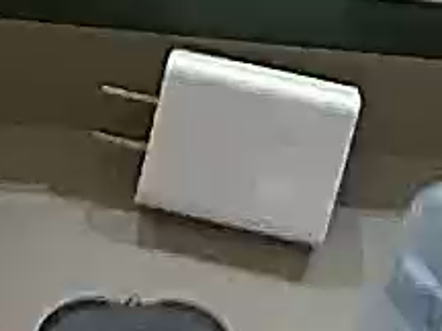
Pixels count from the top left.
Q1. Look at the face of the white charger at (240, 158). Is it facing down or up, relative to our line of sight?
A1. Down.

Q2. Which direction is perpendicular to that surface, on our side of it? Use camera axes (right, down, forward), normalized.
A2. [0.01, 0.27, -0.96]

